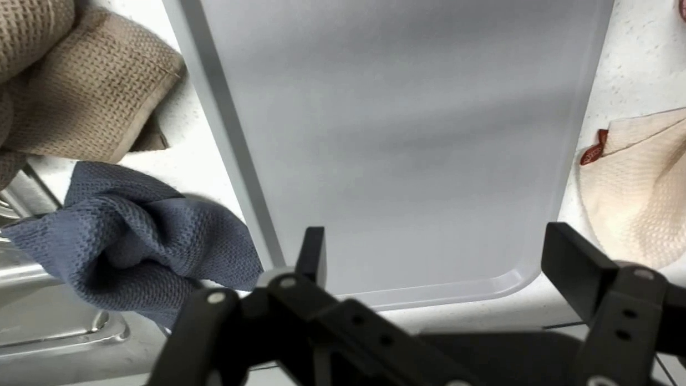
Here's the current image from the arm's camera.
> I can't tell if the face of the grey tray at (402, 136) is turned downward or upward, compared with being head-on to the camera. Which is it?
Down.
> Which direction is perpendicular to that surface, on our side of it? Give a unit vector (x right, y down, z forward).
x=0.00, y=0.61, z=-0.79
